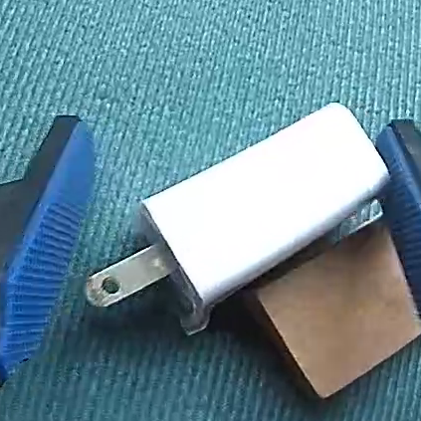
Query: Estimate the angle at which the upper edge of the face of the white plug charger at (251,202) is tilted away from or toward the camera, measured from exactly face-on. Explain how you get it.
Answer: Normal (right, down, forward): [0.03, -0.25, -0.97]
Result: away by 16°
